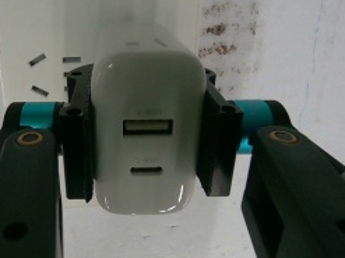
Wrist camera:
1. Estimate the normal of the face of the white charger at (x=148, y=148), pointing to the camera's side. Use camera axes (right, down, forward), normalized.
[0.23, 0.43, -0.87]
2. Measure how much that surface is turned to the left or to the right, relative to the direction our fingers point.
Right by 2 degrees
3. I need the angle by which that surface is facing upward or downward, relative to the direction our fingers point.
0 degrees
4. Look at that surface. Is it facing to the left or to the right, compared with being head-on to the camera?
Right
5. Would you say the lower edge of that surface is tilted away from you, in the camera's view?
Yes
